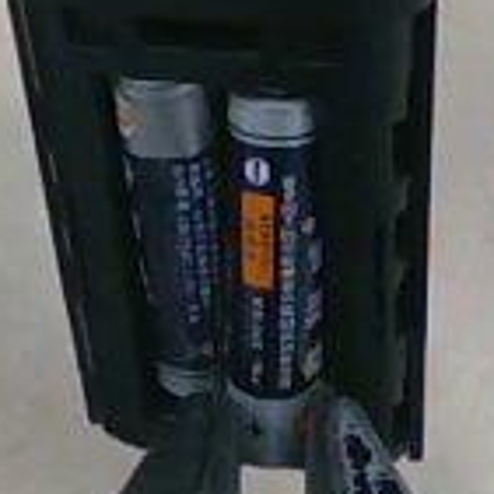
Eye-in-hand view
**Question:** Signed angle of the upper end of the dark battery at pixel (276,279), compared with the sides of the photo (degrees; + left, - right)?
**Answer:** 0

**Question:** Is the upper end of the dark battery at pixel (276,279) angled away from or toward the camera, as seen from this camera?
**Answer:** Toward the camera

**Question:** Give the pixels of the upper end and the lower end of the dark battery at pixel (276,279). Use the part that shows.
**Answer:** (275,96) and (277,464)

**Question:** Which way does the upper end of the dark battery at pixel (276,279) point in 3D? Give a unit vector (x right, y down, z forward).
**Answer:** x=-0.02, y=-0.82, z=-0.57

